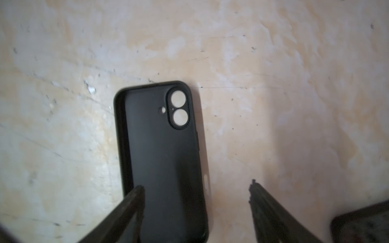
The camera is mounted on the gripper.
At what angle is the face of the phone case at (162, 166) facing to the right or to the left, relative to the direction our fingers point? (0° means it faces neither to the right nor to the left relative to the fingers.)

4° right

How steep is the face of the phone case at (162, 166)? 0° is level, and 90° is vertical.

0°

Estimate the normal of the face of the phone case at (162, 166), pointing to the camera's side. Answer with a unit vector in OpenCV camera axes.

x=0.06, y=-0.03, z=-1.00

